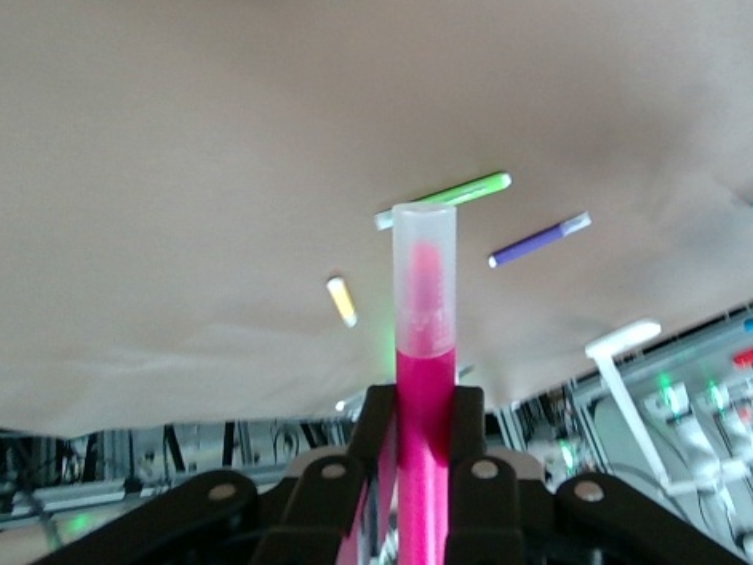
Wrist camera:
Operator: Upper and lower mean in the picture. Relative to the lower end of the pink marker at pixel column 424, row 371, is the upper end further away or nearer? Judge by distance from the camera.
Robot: Nearer
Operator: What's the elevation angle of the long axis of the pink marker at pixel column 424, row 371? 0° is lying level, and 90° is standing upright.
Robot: 57 deg
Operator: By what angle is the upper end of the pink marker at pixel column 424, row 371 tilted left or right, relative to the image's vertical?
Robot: Right by 1 deg
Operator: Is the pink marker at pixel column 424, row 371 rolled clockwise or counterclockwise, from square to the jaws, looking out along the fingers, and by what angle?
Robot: Clockwise by 2 deg
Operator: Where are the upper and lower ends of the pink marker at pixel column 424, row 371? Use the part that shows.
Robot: column 425, row 204 and column 422, row 564
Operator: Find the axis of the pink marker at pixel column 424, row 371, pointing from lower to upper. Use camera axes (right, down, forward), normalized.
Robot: x=0.00, y=-0.99, z=-0.12
